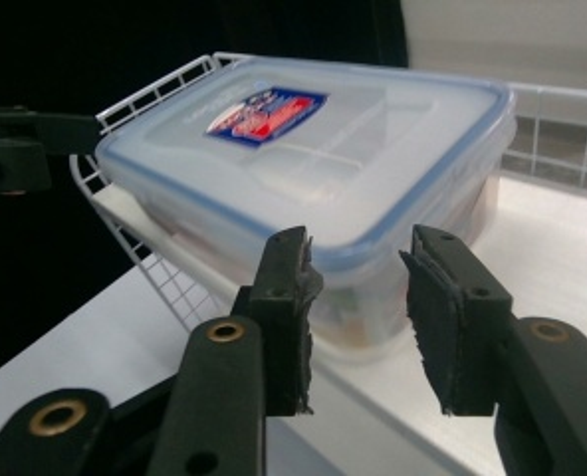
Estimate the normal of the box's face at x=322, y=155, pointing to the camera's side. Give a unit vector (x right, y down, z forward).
x=-0.28, y=-0.70, z=-0.66
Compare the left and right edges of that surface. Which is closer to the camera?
right
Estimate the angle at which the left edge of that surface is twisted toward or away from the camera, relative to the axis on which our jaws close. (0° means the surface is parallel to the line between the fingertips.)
away by 14°
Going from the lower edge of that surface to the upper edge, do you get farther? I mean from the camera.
yep
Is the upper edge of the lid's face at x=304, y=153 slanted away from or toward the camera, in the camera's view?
away
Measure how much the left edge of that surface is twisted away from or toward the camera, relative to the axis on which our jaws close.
away by 14°
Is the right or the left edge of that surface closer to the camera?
right
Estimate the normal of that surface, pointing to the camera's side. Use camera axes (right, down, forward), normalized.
x=-0.28, y=-0.70, z=-0.66
